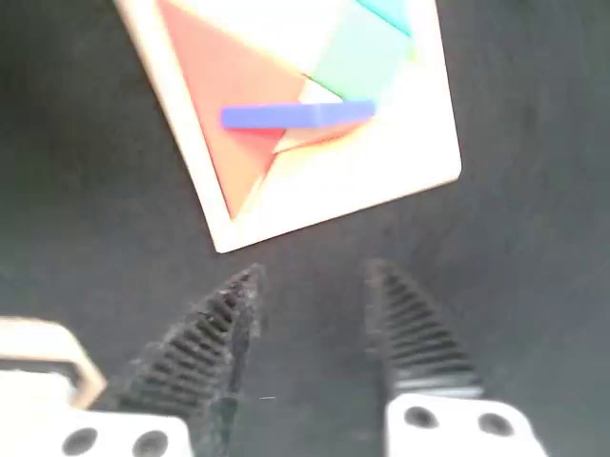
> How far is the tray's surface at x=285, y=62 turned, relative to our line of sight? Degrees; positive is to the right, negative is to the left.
11
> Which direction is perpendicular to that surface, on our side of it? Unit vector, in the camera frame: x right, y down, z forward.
[0.24, 0.27, -0.93]
